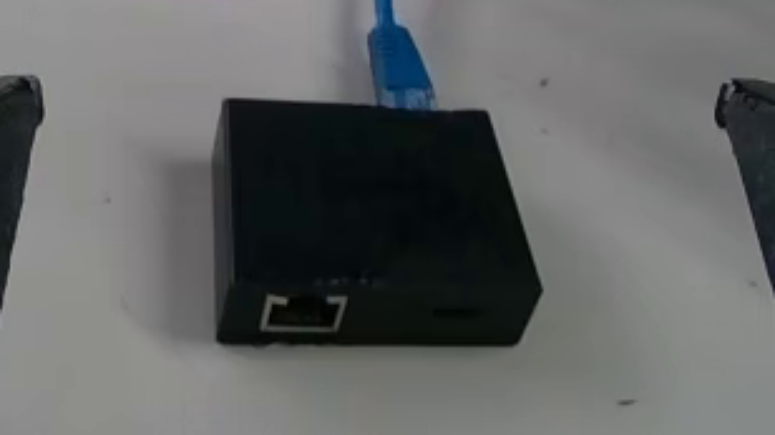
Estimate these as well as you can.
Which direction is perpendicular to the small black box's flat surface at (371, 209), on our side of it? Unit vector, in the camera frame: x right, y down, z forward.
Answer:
(0.24, -0.57, -0.79)
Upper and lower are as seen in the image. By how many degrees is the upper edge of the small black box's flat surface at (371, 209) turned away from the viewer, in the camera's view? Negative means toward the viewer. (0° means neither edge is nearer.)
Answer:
36
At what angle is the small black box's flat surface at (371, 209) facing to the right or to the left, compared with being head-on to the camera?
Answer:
to the right by 16 degrees
